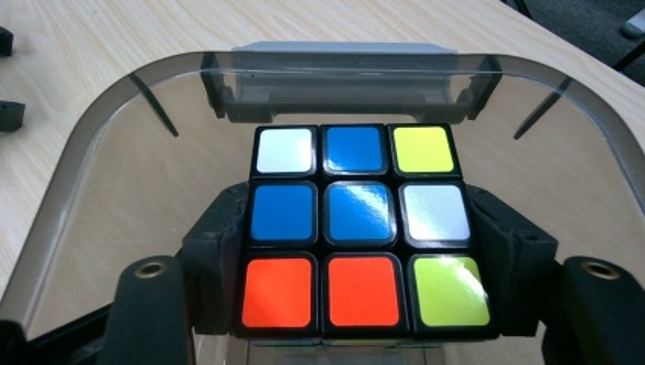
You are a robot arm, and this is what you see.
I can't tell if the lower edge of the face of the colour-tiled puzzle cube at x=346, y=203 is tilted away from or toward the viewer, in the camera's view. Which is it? toward
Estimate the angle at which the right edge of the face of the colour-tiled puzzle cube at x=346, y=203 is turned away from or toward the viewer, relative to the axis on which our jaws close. toward by 2 degrees
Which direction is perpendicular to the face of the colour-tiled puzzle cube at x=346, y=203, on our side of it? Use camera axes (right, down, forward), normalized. [-0.02, -0.50, -0.87]
